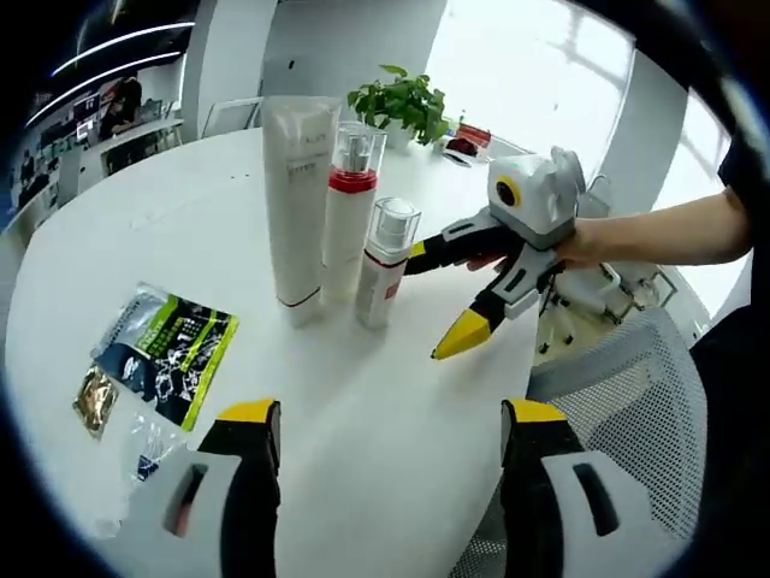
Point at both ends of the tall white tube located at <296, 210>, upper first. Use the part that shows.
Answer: <307, 96> and <299, 325>
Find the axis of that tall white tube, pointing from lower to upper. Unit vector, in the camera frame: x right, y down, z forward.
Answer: x=0.19, y=-0.74, z=-0.64
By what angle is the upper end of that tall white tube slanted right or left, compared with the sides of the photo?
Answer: 2° right
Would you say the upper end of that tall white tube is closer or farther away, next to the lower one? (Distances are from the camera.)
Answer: closer
